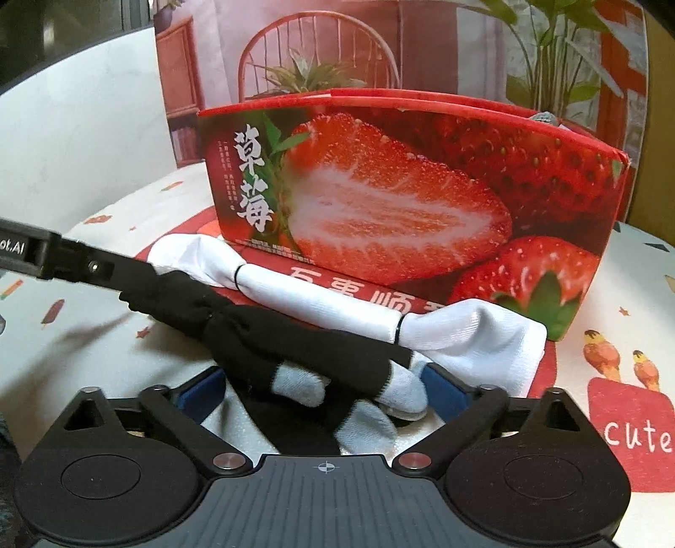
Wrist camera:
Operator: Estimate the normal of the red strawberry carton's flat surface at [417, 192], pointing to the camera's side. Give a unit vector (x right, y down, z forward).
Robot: [-0.50, 0.52, -0.70]
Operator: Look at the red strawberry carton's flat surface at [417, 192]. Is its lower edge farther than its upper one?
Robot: yes
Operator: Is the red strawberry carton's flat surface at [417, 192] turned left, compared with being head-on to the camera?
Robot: yes
